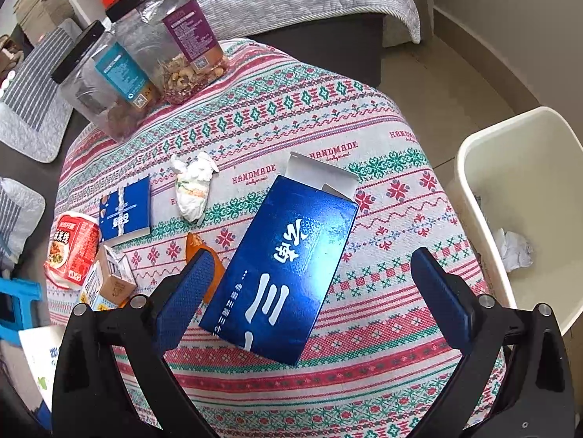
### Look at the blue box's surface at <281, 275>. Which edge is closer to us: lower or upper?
lower

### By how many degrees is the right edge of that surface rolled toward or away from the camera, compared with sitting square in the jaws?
away by 1°

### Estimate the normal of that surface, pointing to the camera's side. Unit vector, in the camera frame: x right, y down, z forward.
(-0.06, -0.42, -0.91)

